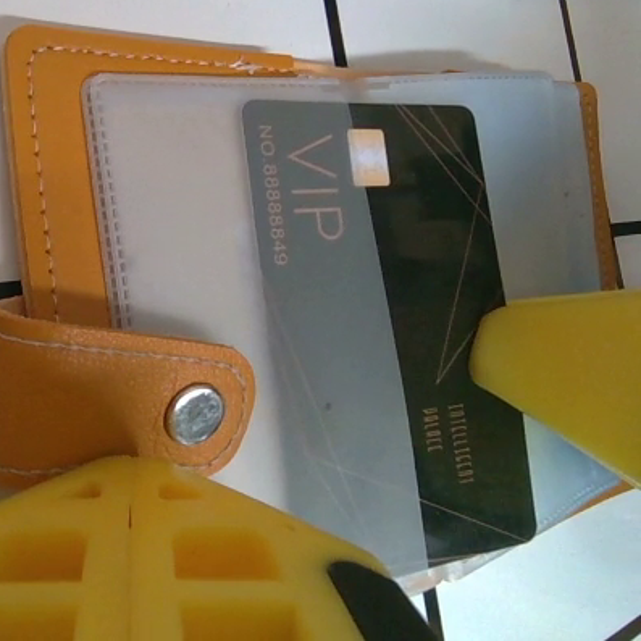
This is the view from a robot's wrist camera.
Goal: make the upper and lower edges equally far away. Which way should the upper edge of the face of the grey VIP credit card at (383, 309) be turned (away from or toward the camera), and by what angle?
turn it 5° toward the camera
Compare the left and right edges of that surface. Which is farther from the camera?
right
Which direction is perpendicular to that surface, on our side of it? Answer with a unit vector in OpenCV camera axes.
(0.62, -0.04, -0.78)
